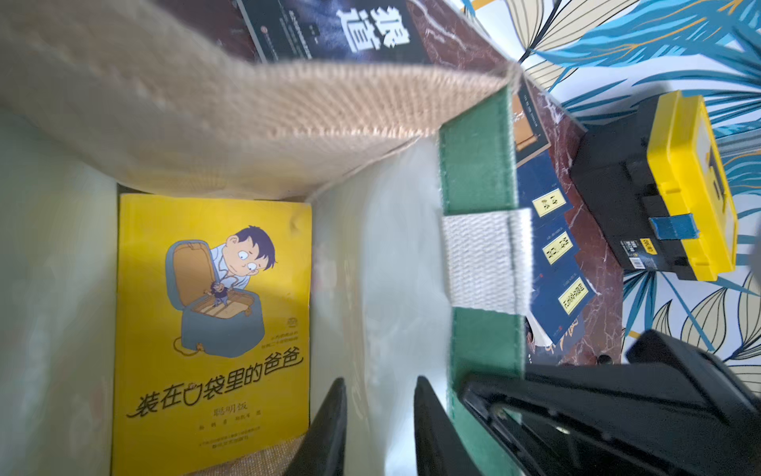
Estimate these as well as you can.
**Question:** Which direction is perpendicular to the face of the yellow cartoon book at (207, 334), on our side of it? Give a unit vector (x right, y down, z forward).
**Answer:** x=0.47, y=-0.04, z=-0.88

